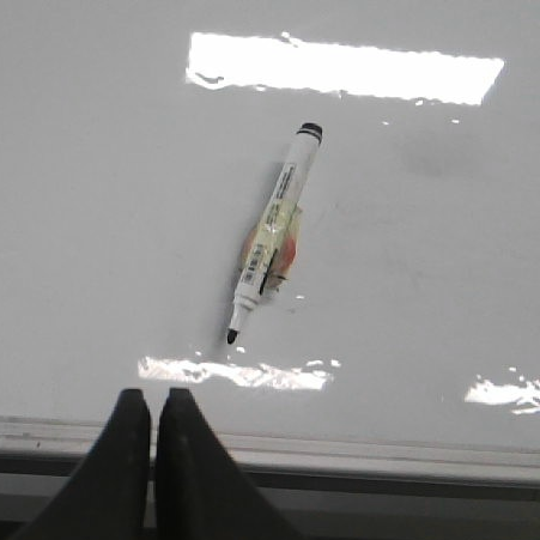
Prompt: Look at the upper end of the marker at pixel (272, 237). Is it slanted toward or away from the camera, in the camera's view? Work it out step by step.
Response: Ends: upper (314, 124); lower (232, 345)
Axis, lower to upper (right, down, forward): [0.32, -0.90, 0.28]
Result: away

